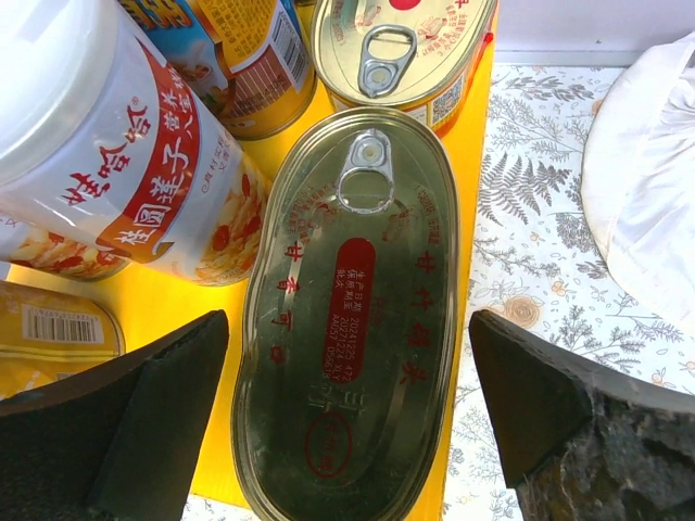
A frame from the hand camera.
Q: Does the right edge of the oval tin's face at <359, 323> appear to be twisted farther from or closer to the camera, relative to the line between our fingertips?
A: Closer.
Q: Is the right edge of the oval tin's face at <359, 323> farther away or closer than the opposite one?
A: Closer.
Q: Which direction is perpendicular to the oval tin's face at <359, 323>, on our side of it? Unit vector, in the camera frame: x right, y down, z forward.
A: [-0.20, -0.25, -0.95]
